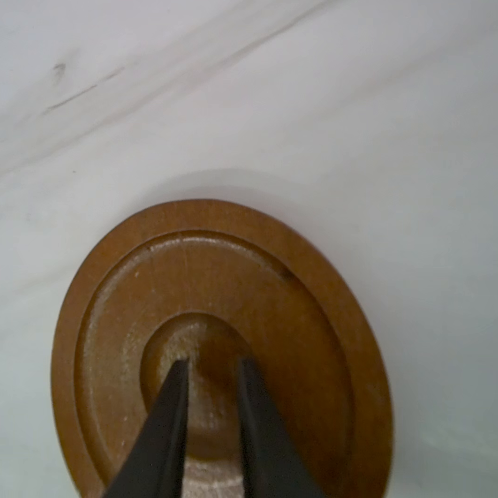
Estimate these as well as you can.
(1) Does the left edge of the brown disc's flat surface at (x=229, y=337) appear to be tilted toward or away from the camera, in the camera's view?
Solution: Away
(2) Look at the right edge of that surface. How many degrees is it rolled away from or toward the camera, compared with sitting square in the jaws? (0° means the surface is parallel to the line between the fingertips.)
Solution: Toward by 14 degrees
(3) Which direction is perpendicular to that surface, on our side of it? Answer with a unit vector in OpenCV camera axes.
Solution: [-0.14, 0.05, -0.99]
